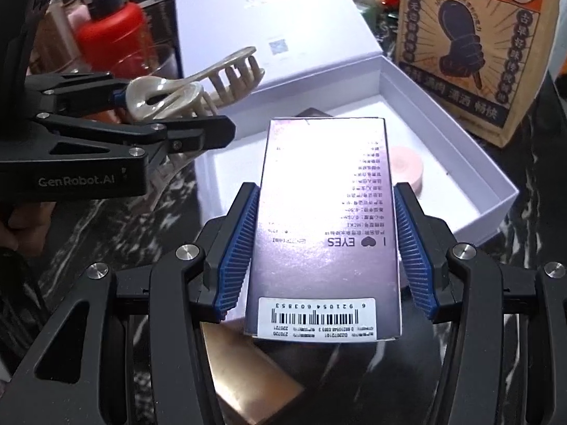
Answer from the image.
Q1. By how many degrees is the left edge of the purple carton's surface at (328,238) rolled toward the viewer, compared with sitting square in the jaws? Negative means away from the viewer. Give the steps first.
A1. Normal (right, down, forward): x=-0.15, y=-0.35, z=-0.93
Line between the fingertips: x=0.99, y=0.02, z=-0.13
Result: -3

